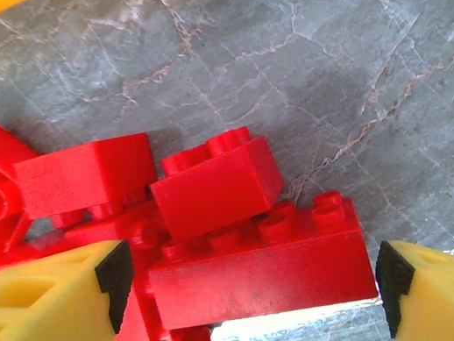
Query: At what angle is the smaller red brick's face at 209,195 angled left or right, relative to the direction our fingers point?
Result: 12° left
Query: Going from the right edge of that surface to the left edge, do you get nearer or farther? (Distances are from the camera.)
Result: Farther
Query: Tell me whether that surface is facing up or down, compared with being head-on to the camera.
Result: Down
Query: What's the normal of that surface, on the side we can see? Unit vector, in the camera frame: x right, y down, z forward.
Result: [-0.27, 0.19, -0.95]
